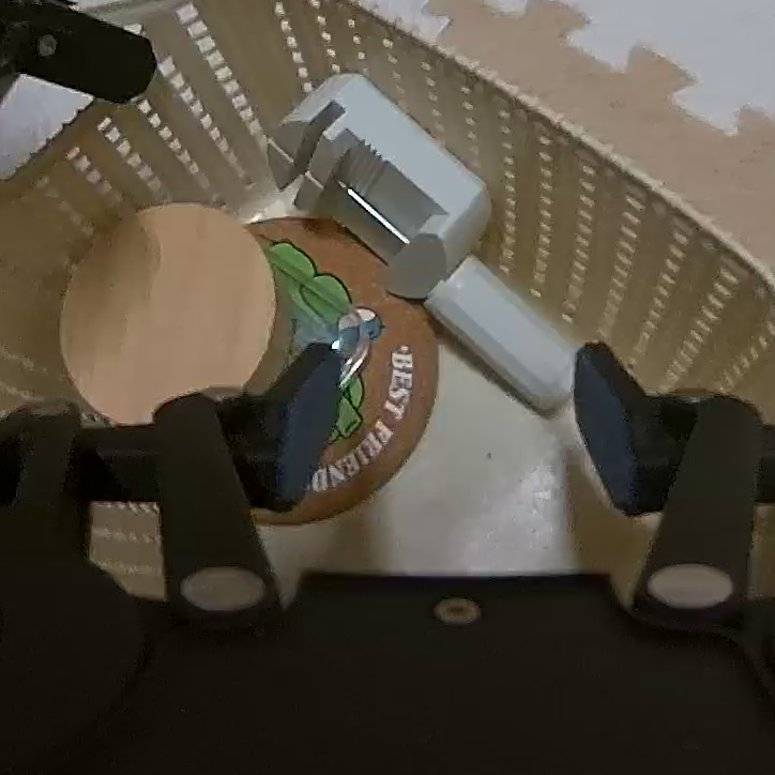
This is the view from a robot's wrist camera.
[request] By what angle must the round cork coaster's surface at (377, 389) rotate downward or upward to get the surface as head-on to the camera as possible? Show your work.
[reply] Normal (right, down, forward): x=-0.11, y=-0.25, z=-0.96
Result: turn it 14° downward
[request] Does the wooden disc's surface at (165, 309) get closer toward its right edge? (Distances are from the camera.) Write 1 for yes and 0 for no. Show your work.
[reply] Normal (right, down, forward): x=-0.18, y=-0.25, z=-0.95
Result: 1
